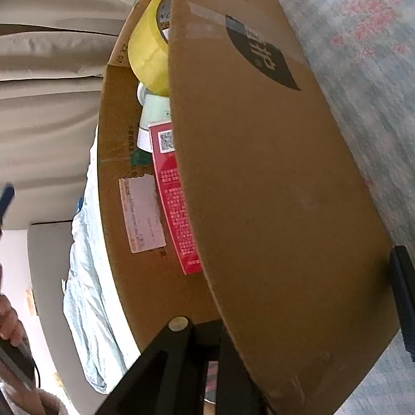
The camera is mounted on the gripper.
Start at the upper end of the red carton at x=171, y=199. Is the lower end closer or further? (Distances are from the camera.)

Further

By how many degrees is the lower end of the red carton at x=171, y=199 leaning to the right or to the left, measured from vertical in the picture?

To the right by 12°

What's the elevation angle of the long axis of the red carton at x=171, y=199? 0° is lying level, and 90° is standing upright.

17°

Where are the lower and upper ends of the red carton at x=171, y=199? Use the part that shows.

x=192, y=273 and x=159, y=123

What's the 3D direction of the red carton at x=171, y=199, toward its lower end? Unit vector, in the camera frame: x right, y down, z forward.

x=0.18, y=0.91, z=0.36

